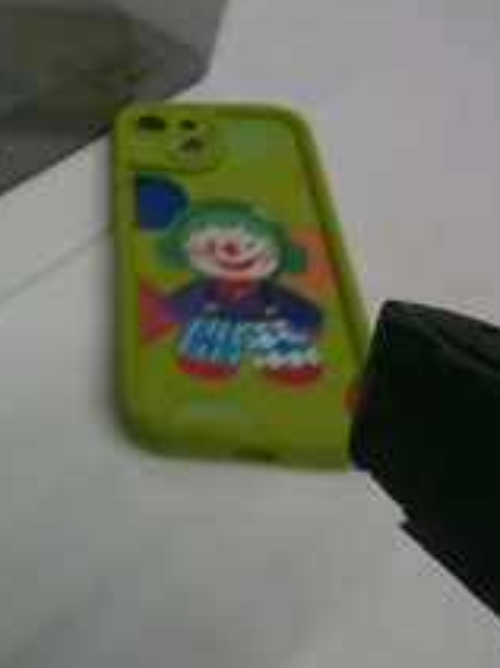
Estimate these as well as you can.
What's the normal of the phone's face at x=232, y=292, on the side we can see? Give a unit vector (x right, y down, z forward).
x=0.27, y=-0.57, z=-0.78
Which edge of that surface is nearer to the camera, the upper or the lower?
lower
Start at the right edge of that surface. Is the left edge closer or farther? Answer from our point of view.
closer
